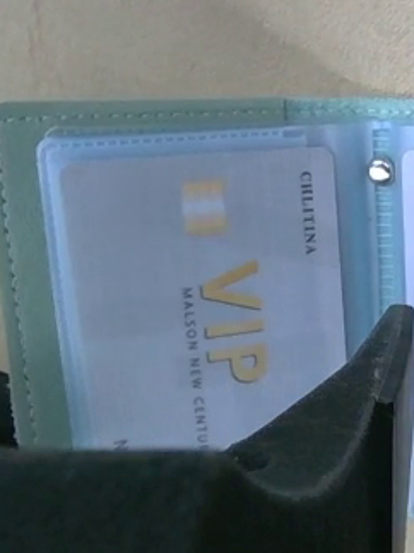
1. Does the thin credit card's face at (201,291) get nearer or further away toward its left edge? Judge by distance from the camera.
nearer
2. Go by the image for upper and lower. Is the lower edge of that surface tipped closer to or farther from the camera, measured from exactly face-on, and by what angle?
farther by 13°
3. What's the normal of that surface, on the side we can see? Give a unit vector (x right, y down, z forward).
x=0.25, y=0.21, z=-0.95
